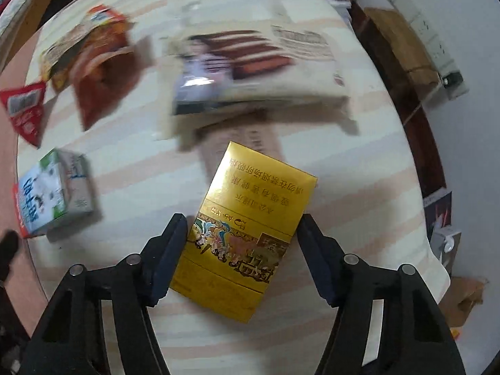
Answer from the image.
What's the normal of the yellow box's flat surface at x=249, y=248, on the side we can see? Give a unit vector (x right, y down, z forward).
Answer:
(-0.04, -0.06, -1.00)
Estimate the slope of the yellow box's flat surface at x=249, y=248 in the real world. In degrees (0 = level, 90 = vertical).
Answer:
5 degrees
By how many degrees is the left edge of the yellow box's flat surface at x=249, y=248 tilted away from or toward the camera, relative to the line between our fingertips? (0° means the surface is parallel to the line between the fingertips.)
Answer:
5 degrees away
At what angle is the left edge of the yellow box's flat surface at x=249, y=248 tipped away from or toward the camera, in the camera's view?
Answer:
3 degrees away
